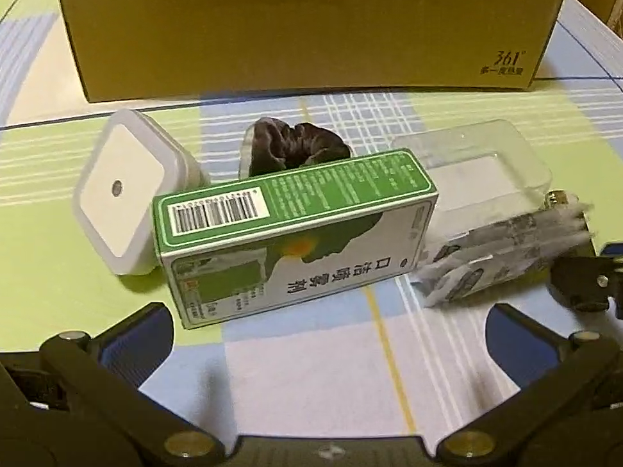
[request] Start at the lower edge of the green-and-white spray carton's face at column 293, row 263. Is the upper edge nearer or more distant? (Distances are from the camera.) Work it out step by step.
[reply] Normal (right, down, forward): x=0.32, y=0.72, z=-0.61
Result: nearer
